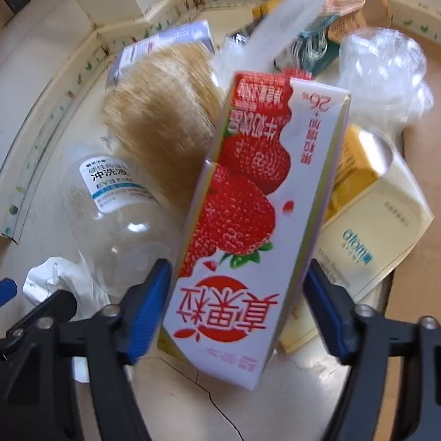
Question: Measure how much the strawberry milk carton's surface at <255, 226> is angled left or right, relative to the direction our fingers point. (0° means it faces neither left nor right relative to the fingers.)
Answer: Left by 16 deg.

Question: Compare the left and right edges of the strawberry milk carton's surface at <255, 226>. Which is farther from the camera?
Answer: Left.

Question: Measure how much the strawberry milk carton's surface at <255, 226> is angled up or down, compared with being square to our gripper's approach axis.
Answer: Up by 21 deg.

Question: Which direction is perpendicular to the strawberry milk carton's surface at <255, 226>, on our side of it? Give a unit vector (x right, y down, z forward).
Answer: x=-0.33, y=-0.01, z=-0.95

